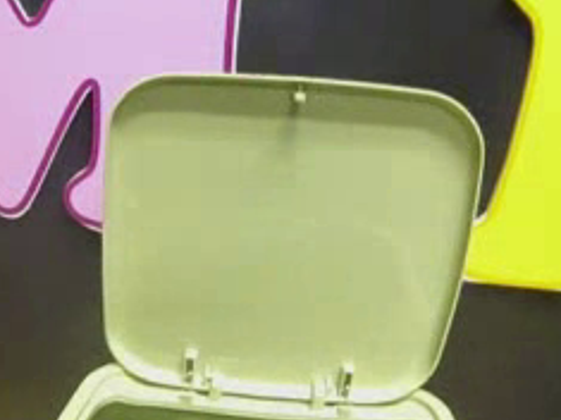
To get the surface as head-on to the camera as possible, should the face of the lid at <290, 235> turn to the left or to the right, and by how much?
turn it right by 1 deg
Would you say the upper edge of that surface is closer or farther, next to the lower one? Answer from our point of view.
closer
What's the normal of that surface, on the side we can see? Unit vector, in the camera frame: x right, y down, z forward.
[-0.03, 0.31, -0.95]
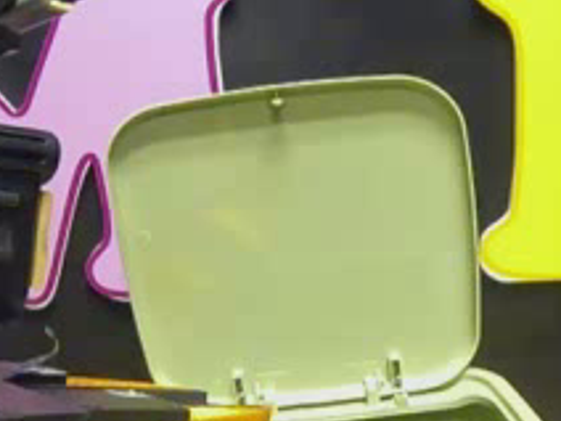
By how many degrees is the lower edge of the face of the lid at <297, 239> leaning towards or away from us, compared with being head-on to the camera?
away by 11 deg
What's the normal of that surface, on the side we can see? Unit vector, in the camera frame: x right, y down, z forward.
[-0.02, 0.15, -0.99]
